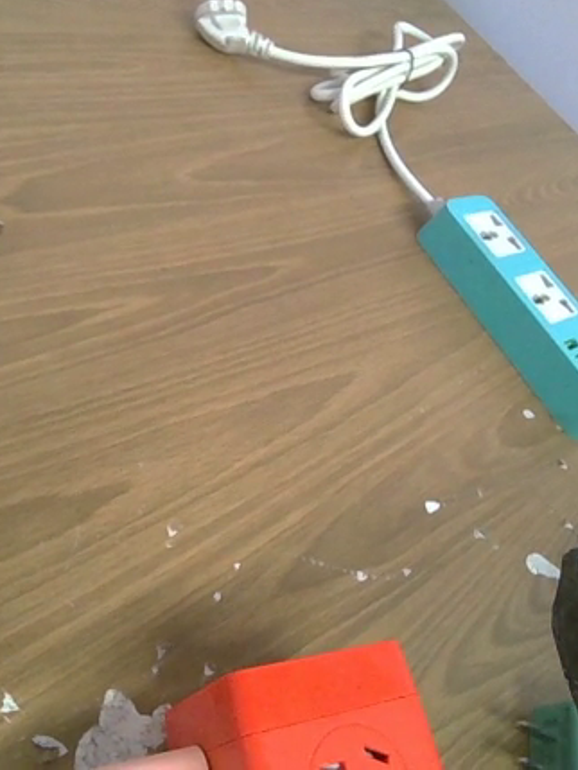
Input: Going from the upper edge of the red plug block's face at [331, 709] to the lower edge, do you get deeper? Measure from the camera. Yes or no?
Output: no
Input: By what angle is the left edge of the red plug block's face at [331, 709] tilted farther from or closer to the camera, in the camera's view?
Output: 30 deg closer to the camera
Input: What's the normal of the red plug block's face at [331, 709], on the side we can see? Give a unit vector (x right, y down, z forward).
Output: [0.44, -0.56, -0.71]
